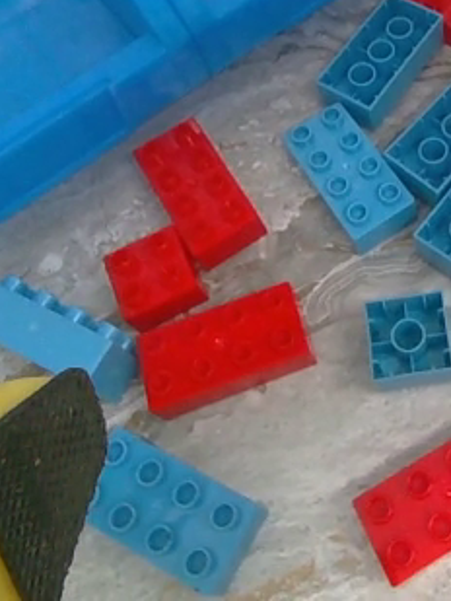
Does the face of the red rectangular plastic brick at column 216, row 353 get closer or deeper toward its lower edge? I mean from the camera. Closer.
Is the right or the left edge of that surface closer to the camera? The right edge.
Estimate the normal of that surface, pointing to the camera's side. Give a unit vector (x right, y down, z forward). [-0.25, -0.30, -0.92]
